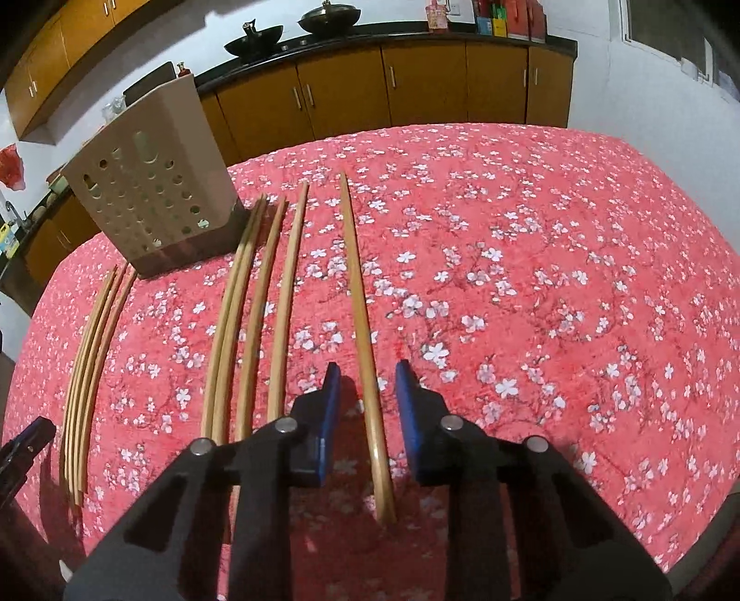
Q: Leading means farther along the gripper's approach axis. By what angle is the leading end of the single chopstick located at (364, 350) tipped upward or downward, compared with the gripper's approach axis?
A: upward by 37°
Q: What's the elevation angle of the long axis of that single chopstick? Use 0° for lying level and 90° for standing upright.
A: 0°
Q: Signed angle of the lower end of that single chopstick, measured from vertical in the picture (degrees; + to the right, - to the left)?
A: 7
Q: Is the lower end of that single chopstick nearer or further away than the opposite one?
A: nearer
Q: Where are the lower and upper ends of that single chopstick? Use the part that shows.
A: (389, 525) and (342, 172)
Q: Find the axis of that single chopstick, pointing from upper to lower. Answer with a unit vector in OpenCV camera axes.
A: [0.12, 0.78, -0.61]
